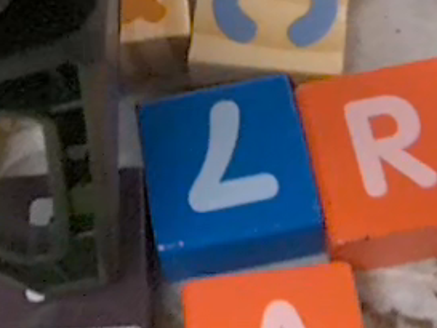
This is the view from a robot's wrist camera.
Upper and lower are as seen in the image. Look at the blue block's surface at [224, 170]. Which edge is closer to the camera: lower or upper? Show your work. Normal (right, down, forward): [-0.06, -0.42, -0.90]
Result: lower
